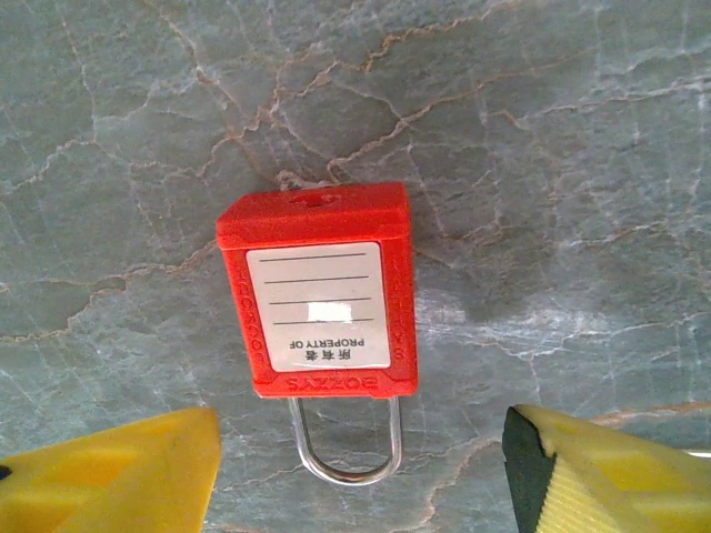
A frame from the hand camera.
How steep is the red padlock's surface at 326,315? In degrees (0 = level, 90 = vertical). 0°
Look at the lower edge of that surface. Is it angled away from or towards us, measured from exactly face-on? away from us
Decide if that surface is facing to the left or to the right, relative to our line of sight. to the left
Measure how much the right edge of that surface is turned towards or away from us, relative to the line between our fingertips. towards us by 5°
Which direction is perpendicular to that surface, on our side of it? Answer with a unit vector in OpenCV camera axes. x=-0.09, y=0.41, z=-0.91
